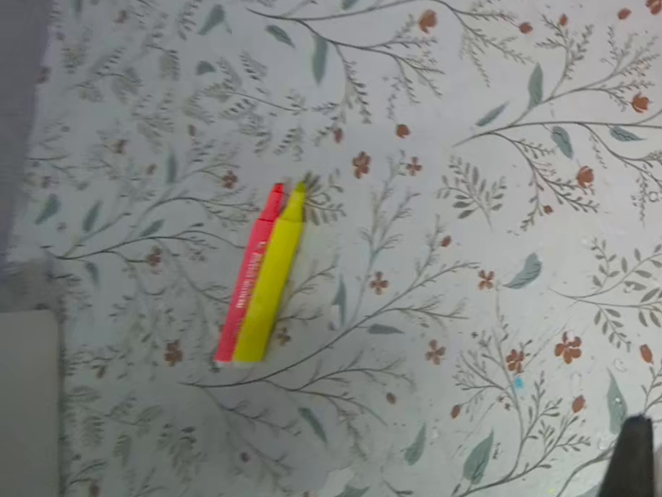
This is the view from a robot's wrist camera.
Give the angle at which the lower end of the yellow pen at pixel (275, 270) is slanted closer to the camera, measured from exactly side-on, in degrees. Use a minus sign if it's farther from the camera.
-14
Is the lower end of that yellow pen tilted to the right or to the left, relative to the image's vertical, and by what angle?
16° to the left
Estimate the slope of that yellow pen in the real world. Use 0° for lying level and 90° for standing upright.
0°
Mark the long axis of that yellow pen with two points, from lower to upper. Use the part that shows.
(247, 364) and (300, 184)
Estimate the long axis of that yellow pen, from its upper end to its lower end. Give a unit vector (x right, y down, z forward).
[-0.20, 0.96, 0.20]
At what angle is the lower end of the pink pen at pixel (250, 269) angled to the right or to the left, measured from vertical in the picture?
18° to the left
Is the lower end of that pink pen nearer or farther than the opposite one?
Farther
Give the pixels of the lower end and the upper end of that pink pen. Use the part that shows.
(219, 364) and (278, 183)
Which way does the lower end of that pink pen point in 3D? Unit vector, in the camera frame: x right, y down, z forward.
[-0.22, 0.97, 0.13]
